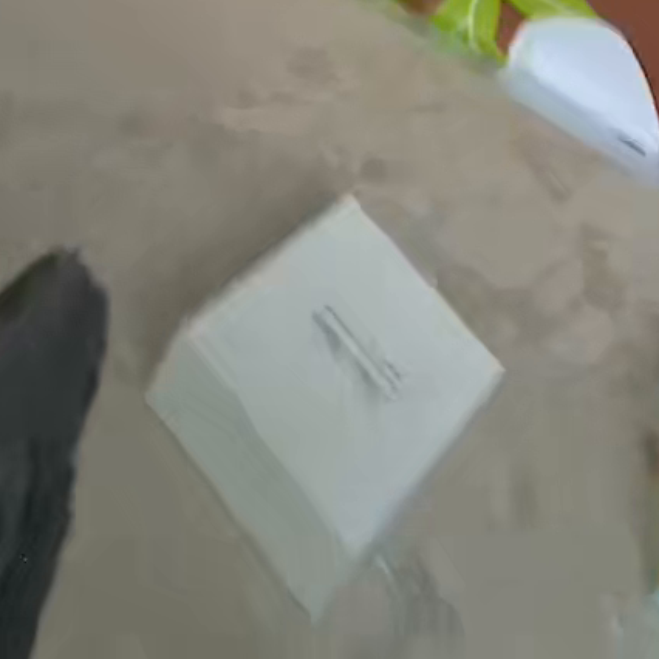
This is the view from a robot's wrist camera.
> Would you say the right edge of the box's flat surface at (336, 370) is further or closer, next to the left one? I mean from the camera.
Further.
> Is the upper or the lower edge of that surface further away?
Upper.
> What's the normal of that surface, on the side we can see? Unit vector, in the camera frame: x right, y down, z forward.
(0.31, -0.49, -0.82)
